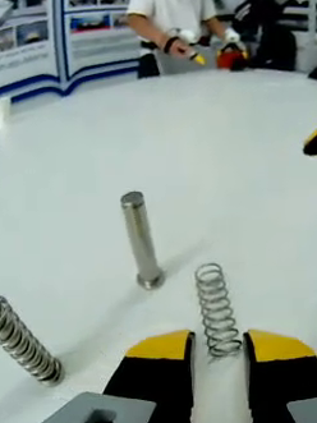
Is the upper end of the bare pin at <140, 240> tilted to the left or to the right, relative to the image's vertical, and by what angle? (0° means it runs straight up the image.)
To the left by 14°
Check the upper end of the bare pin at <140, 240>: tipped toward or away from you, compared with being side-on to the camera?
Toward me
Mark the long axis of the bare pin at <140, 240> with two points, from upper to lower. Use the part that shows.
<129, 192> and <153, 288>
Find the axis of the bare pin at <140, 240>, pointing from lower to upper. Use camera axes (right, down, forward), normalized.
[-0.14, -0.81, -0.57]
